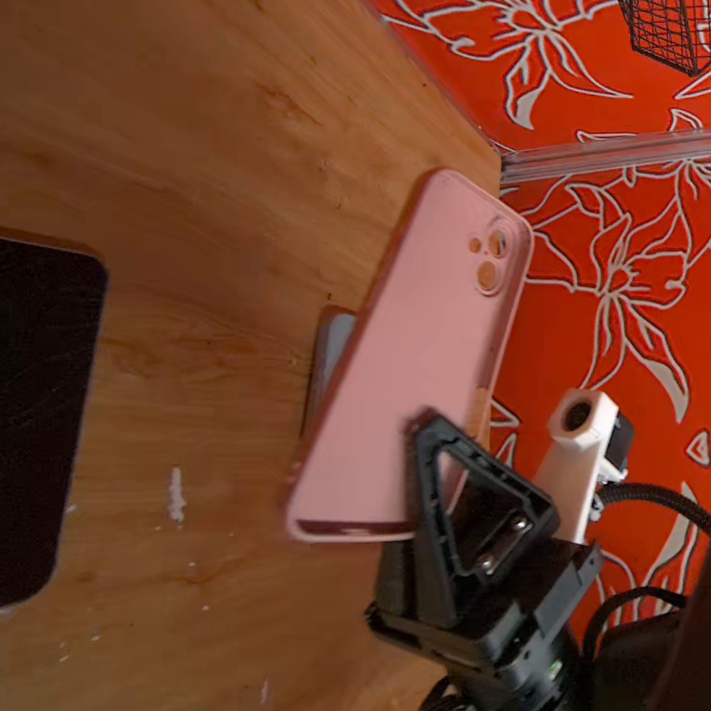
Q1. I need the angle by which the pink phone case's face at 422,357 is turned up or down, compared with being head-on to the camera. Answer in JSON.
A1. {"direction": "down", "degrees": 3}

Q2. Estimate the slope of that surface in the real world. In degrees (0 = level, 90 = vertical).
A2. 23 deg

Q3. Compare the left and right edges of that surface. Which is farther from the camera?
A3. the right edge

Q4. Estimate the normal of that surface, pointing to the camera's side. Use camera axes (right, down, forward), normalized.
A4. (0.54, 0.05, -0.84)

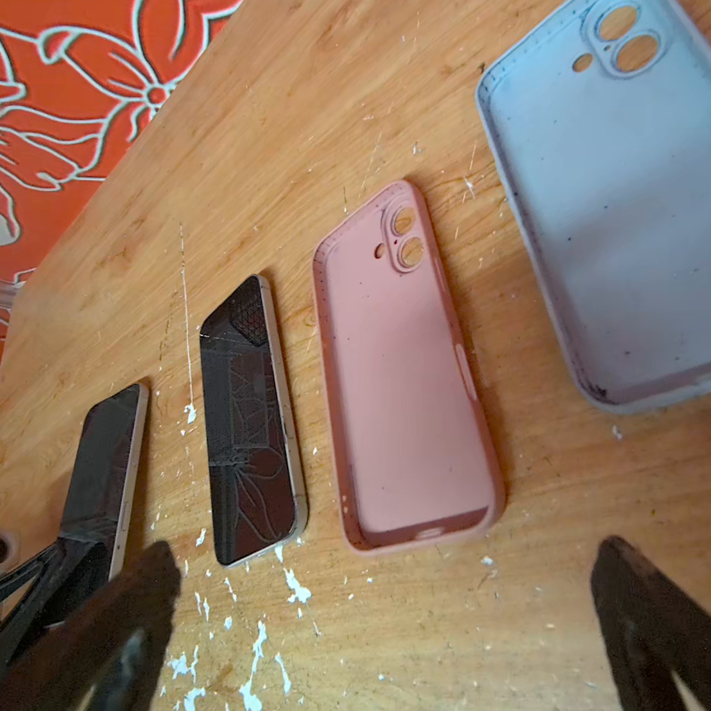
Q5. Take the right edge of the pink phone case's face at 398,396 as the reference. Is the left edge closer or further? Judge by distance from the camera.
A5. further

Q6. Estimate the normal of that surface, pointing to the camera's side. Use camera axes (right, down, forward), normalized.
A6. (-0.67, -0.18, -0.72)

